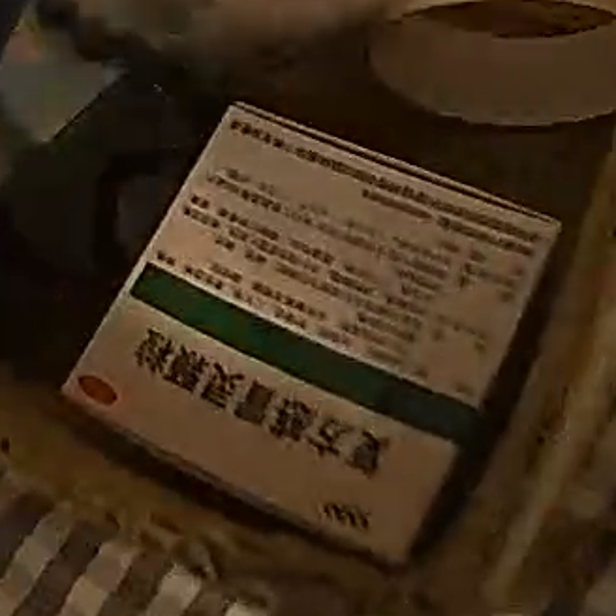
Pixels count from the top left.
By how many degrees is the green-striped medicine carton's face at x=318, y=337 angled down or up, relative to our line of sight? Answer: up by 11 degrees
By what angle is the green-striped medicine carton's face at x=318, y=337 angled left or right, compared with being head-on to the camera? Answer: left by 14 degrees
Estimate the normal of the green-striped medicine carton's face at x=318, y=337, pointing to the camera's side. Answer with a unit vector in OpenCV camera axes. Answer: x=-0.24, y=-0.21, z=-0.95
